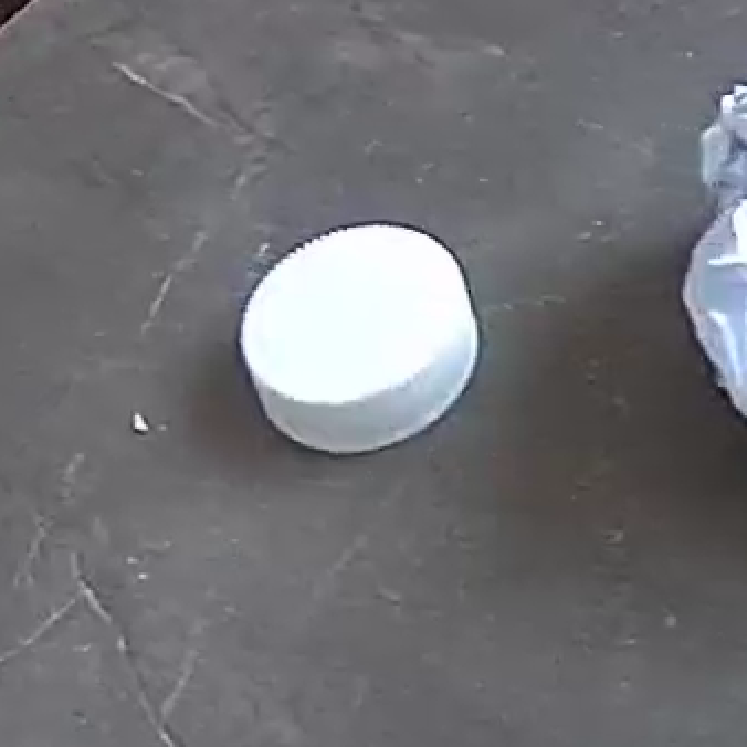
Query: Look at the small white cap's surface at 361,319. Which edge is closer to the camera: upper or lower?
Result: lower
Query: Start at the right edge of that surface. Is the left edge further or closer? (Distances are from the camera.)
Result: further
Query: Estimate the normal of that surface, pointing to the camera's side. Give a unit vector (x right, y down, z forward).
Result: (-0.23, -0.62, -0.75)
